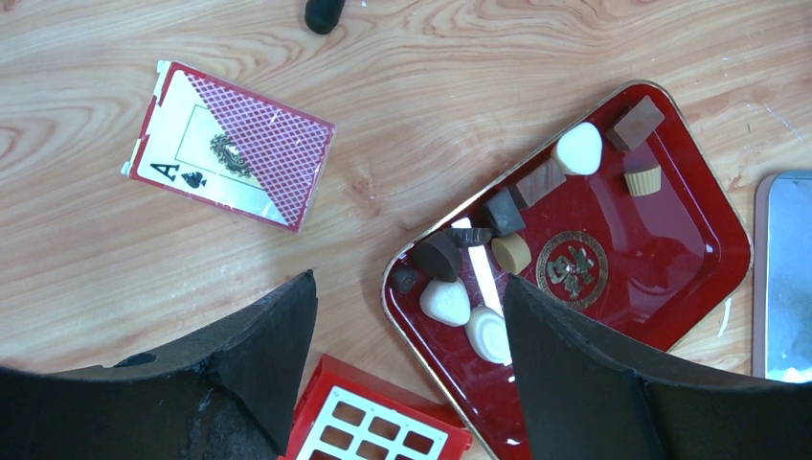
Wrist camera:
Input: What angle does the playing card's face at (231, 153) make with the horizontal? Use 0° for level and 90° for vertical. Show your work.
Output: Normal (right, down, forward): (0.20, 0.01, -0.98)
Up: (0.19, 0.00, -0.98)
Result: 1°
